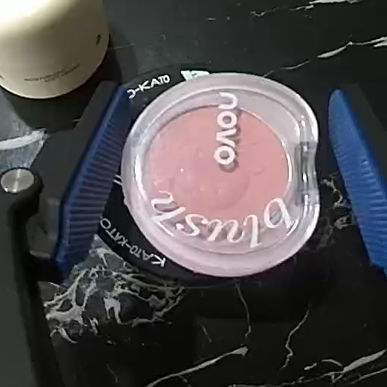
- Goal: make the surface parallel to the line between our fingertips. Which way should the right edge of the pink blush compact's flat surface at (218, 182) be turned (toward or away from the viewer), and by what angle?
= Turn it 1° toward the viewer
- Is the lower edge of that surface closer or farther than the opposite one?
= Closer
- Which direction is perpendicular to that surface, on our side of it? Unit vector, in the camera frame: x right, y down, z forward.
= [-0.04, -0.17, -0.98]
